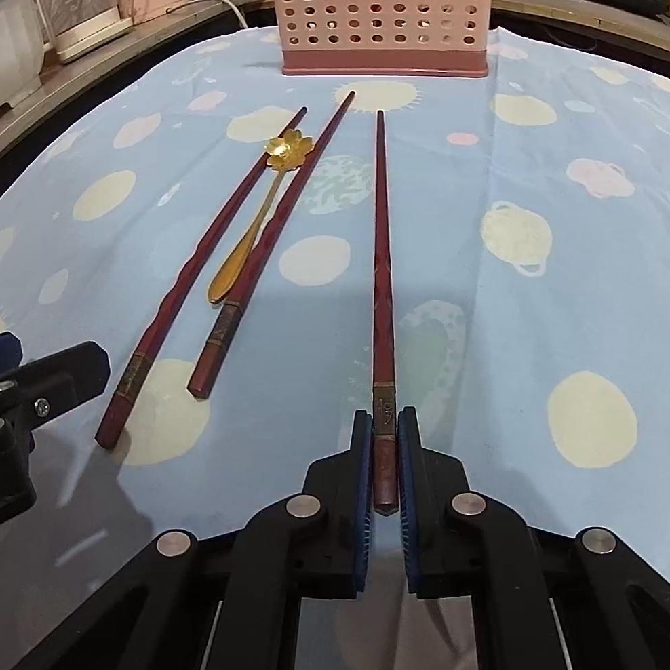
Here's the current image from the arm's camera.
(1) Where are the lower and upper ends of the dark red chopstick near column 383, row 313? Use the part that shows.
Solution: column 386, row 515 and column 380, row 111
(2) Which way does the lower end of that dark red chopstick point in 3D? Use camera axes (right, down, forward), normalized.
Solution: x=-0.06, y=0.79, z=-0.60
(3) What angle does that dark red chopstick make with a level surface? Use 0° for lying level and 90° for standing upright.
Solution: 3°.
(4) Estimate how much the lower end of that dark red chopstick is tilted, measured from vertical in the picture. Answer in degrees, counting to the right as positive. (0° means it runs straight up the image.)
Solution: 1
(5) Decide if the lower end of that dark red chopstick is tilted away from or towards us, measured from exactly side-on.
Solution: Towards us.
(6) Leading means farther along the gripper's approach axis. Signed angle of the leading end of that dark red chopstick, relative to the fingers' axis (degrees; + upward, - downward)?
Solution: 36
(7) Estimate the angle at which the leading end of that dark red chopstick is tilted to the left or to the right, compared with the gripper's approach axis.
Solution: To the left by 1°.
